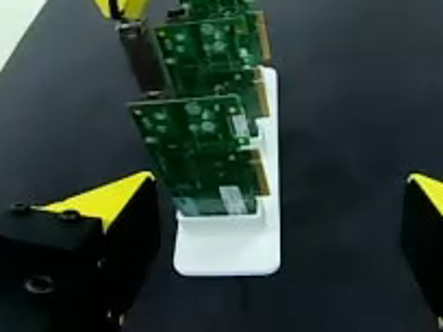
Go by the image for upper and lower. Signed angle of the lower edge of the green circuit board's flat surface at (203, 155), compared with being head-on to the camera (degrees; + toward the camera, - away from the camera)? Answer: -50
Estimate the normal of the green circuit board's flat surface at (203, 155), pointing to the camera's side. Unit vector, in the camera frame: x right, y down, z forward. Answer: x=-0.05, y=0.77, z=-0.63
